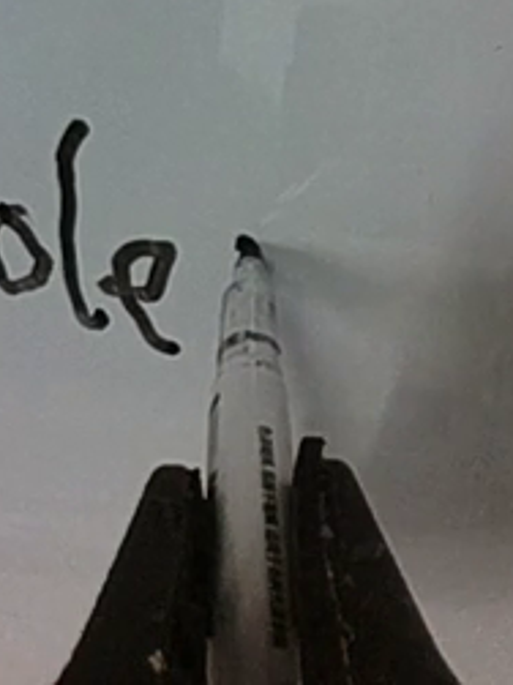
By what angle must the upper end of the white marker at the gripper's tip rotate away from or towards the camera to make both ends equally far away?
Turn it towards the camera by 57°
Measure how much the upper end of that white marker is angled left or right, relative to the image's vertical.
0°
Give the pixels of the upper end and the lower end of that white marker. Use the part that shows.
column 249, row 236 and column 250, row 684
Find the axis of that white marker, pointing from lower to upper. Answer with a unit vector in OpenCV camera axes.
(-0.01, -0.50, 0.86)
